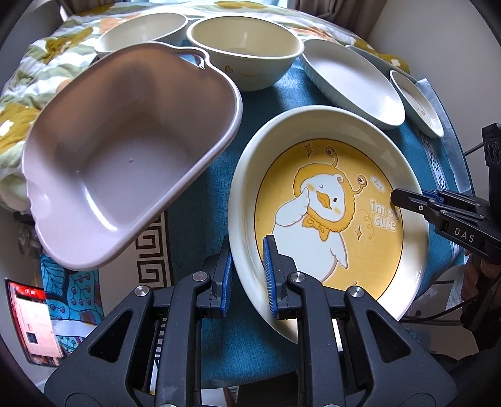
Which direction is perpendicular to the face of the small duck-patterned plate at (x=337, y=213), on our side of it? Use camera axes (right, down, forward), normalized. x=0.16, y=-0.28, z=-0.95
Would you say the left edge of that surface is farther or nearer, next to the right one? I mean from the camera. Nearer.
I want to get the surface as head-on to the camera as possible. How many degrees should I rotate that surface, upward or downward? Turn it downward by 16°.
